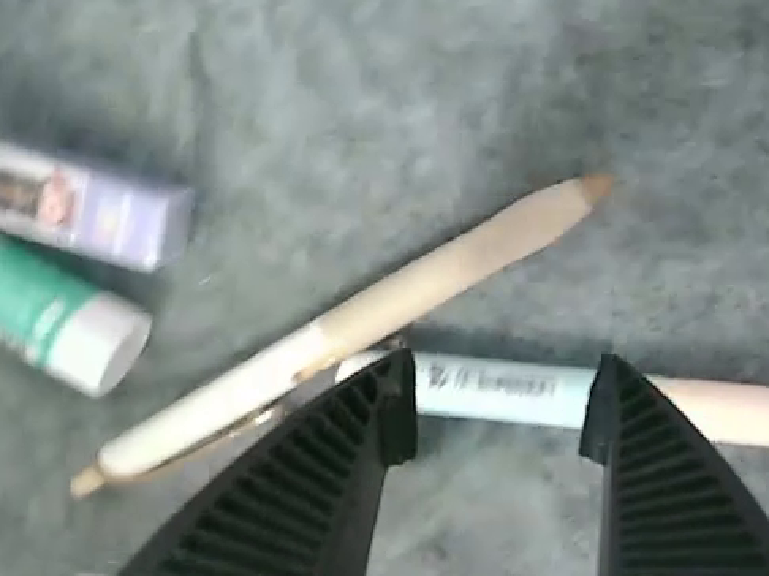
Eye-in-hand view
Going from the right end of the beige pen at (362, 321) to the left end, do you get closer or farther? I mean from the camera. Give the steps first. Ends: left (71, 493); right (609, 176)
Axis, right to left (right, down, forward): x=-0.83, y=0.49, z=0.27
Result: farther
